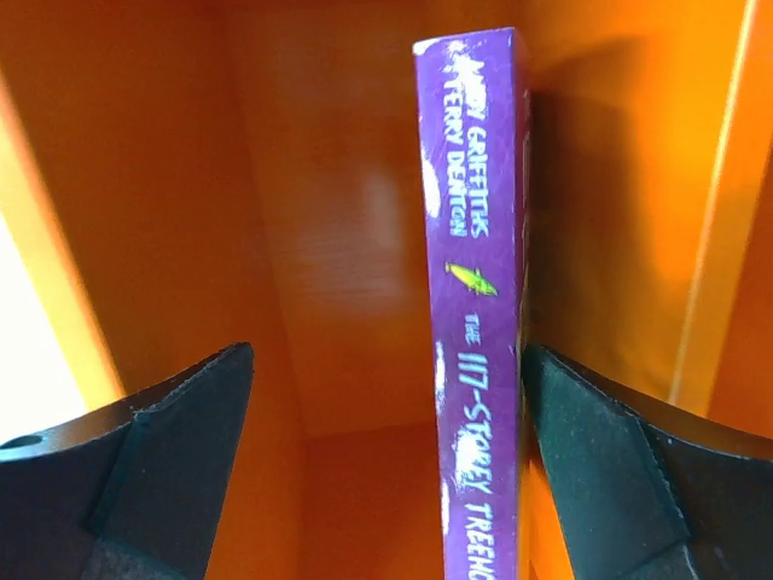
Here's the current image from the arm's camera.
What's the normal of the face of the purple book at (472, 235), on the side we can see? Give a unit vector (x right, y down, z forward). [-0.22, 0.29, -0.93]
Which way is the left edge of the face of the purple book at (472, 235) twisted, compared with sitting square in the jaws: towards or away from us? Away from us.
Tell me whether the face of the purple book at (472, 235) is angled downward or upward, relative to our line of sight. Downward.
